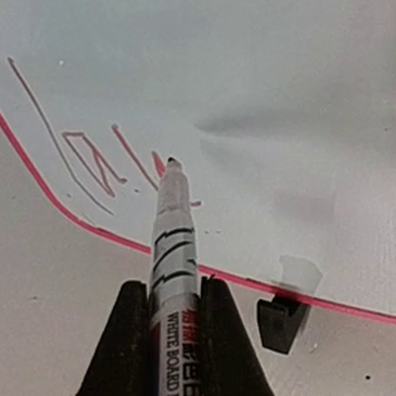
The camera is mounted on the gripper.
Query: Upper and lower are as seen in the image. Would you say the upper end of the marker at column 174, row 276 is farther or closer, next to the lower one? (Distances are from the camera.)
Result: farther
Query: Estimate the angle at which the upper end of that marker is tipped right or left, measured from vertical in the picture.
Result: 0 deg
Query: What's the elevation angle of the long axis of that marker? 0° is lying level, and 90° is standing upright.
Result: 39 deg
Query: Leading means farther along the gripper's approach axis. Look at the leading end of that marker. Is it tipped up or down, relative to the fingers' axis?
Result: down
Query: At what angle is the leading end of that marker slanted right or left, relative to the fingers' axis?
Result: 0 deg
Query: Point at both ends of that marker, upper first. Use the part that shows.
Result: column 173, row 158 and column 175, row 395
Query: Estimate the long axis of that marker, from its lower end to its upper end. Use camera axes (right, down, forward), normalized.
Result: [-0.05, -0.51, 0.86]
